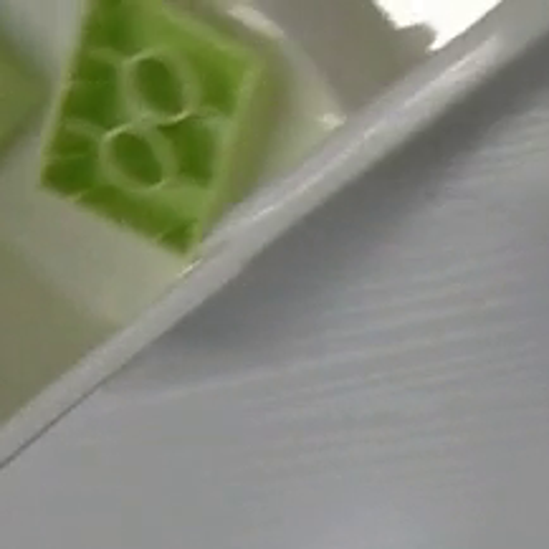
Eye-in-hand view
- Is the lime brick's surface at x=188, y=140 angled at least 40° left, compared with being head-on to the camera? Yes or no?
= no
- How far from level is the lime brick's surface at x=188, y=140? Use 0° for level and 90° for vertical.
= 2°
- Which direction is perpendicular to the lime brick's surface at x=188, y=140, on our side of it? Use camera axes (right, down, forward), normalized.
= (-0.26, 0.15, -0.95)
